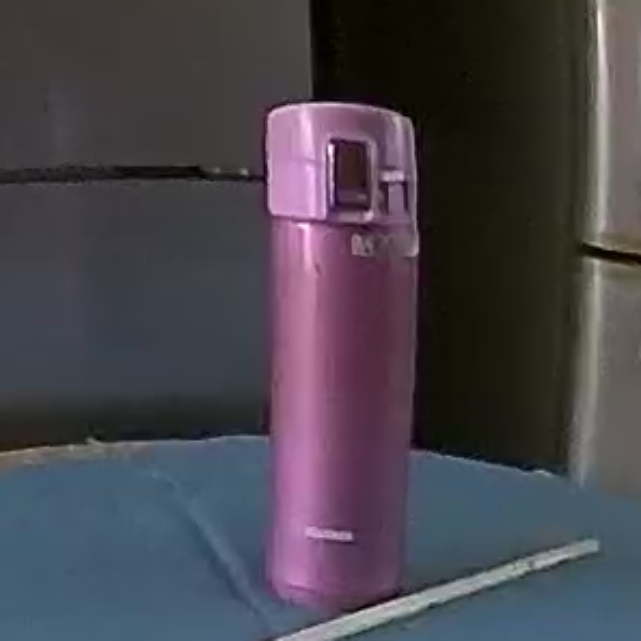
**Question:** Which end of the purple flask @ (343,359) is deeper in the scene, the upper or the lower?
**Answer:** lower

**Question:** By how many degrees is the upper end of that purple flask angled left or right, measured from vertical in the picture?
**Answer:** left by 1°

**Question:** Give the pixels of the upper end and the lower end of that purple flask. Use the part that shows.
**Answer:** (331,103) and (342,617)

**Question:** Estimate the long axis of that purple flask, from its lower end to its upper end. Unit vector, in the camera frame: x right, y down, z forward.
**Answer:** (0.01, -0.97, -0.23)

